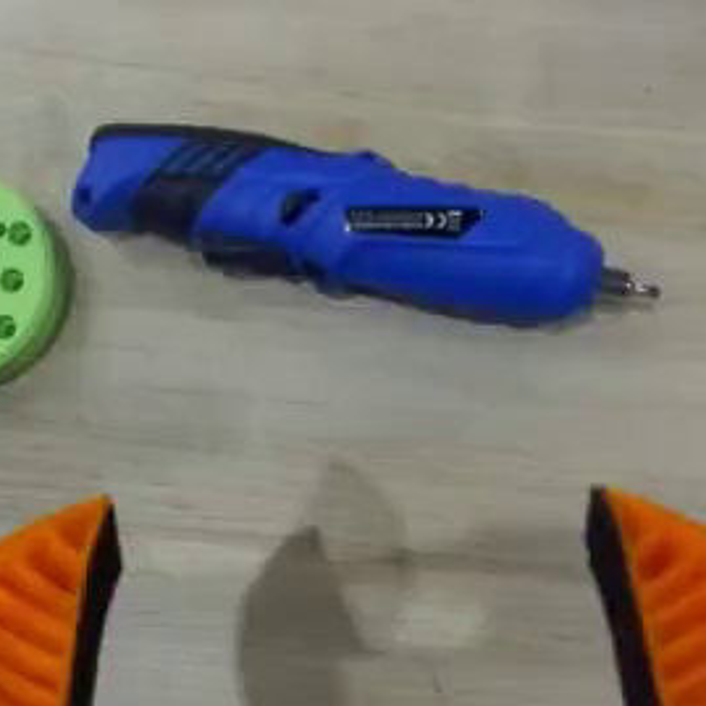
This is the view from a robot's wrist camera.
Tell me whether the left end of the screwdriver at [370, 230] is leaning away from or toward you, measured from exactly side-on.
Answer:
Away
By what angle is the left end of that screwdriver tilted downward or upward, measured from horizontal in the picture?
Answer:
13° up
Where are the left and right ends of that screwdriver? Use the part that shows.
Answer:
[78, 162] and [659, 298]
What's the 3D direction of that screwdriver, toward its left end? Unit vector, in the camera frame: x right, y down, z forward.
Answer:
[-0.96, -0.24, 0.15]
